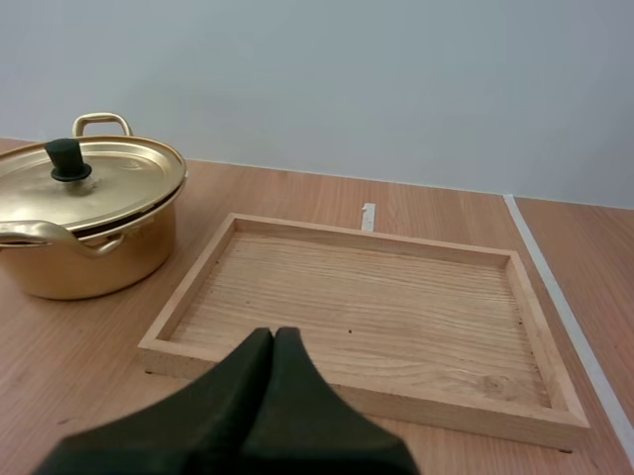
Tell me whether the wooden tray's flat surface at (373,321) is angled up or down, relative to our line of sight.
Up
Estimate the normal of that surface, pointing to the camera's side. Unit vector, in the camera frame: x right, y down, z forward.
x=0.04, y=-0.81, z=-0.59
